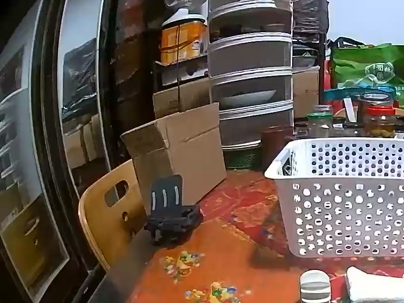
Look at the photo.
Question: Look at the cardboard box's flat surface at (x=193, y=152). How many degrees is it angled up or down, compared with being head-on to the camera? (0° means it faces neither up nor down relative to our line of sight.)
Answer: Up by 7°.

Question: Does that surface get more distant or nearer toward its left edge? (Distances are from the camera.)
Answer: Nearer.

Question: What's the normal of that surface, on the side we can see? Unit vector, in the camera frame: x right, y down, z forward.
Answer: x=0.83, y=-0.06, z=-0.55

